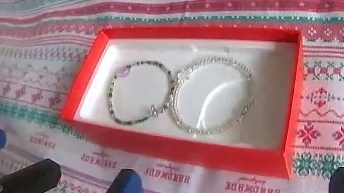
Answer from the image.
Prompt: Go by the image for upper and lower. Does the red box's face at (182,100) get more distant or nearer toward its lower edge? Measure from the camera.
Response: nearer

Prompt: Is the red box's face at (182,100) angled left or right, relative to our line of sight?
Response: left

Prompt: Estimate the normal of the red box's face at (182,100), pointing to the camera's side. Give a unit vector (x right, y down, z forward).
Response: [-0.38, -0.44, -0.81]

